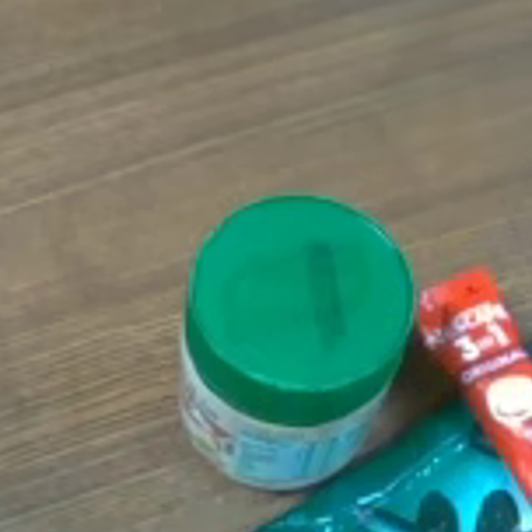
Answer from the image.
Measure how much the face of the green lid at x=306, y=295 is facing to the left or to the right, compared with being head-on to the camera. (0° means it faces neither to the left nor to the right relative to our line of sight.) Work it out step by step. Normal (right, down, forward): [0.07, -0.50, -0.87]
Result: Right by 6°.
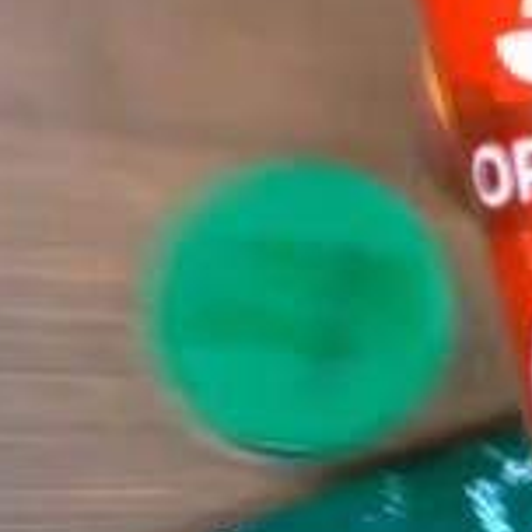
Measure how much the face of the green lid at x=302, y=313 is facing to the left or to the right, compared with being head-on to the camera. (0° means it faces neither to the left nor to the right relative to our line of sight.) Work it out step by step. Normal (right, down, forward): [0.04, -0.19, -0.98]
Result: Right by 4°.
